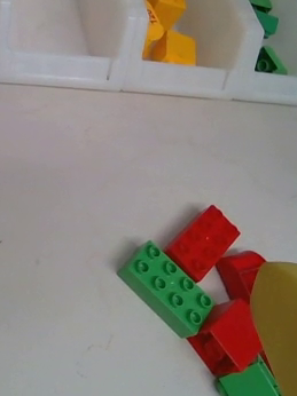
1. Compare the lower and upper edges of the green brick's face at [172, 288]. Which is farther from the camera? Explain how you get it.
Normal (right, down, forward): [0.45, -0.38, -0.81]
Result: Upper
